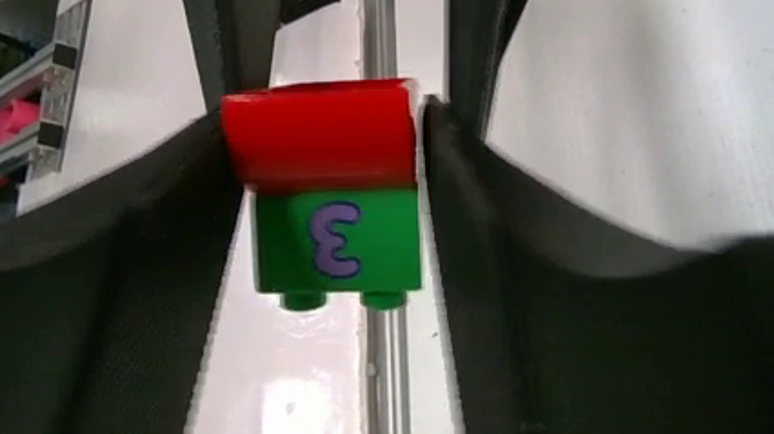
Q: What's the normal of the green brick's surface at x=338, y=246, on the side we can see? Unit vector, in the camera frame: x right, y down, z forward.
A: [-0.14, 0.41, -0.90]
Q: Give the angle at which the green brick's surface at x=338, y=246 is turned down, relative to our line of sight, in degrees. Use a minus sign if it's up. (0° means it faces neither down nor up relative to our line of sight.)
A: 27
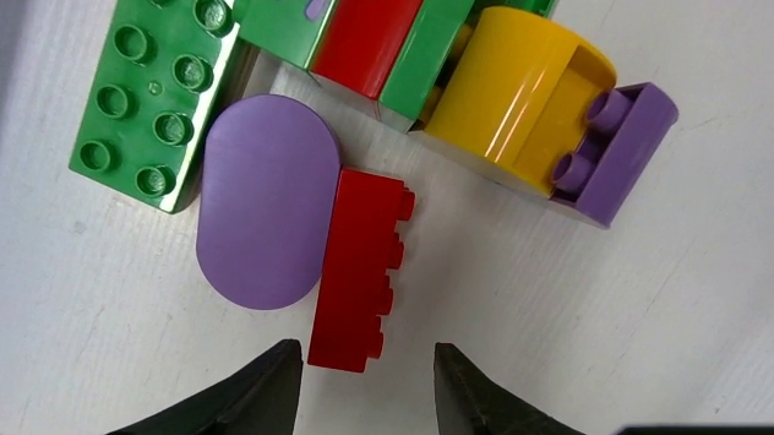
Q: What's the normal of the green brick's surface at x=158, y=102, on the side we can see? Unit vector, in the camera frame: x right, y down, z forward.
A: [0.04, 0.15, -0.99]
